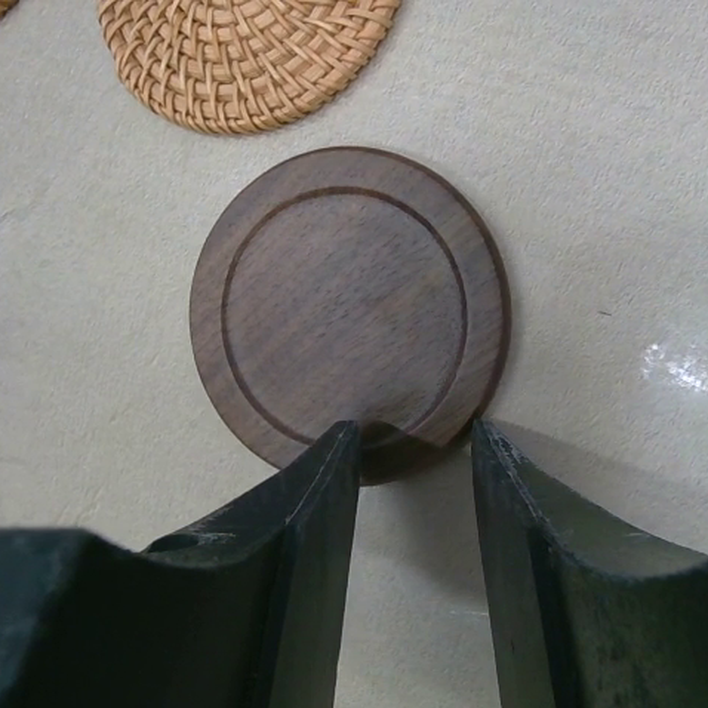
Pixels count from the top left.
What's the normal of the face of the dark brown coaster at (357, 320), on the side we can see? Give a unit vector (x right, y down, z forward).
(-0.35, 0.04, -0.94)
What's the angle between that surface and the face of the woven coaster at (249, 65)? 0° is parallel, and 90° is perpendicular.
1°
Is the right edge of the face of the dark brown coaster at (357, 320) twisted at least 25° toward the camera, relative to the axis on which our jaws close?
no
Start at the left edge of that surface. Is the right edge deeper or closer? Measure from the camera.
closer
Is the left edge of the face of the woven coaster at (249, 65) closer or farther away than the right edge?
farther away
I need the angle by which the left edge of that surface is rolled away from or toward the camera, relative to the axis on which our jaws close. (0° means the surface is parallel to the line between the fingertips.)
away from the camera by 15°
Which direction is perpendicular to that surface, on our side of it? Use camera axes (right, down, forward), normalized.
(-0.36, 0.04, -0.93)
